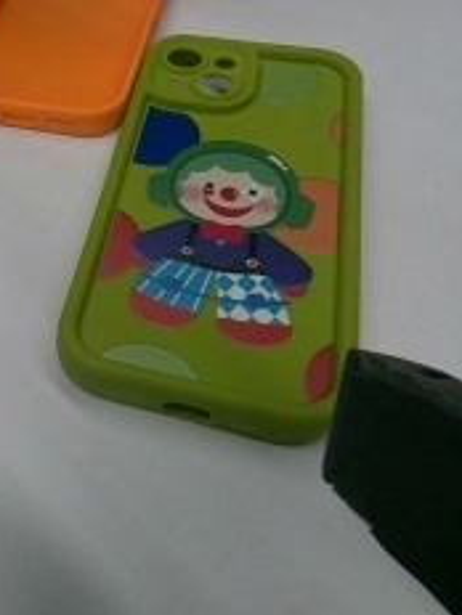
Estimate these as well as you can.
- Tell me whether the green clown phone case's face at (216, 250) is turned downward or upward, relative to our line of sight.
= up
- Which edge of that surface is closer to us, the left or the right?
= left
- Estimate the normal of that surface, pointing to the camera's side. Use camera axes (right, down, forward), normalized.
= [0.23, -0.54, -0.81]
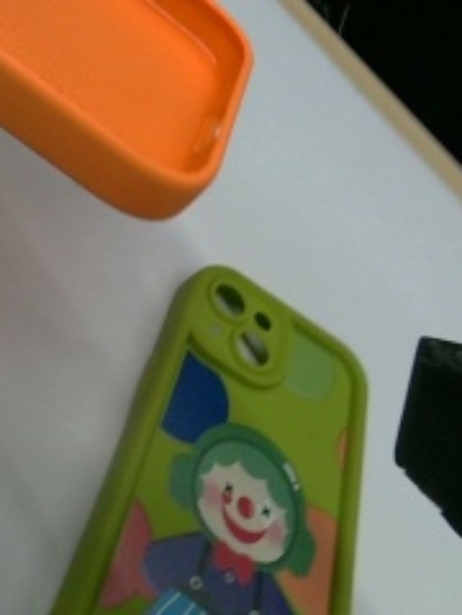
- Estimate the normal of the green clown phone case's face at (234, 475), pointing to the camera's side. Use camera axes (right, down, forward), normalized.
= [0.59, -0.45, -0.67]
